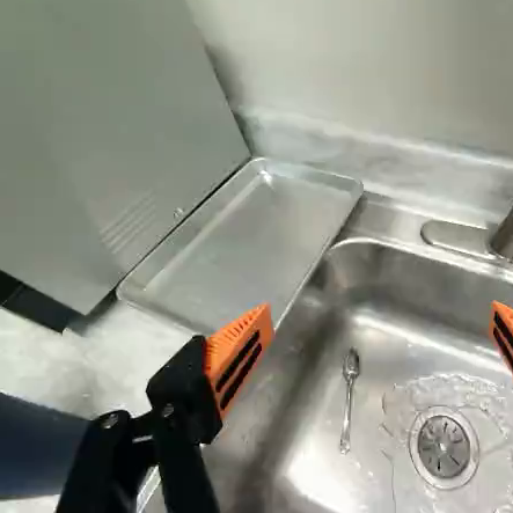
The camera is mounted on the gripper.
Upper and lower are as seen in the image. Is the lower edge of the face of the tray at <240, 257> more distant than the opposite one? no
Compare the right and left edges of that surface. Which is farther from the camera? the left edge
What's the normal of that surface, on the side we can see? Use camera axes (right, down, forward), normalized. (-0.32, -0.59, -0.75)
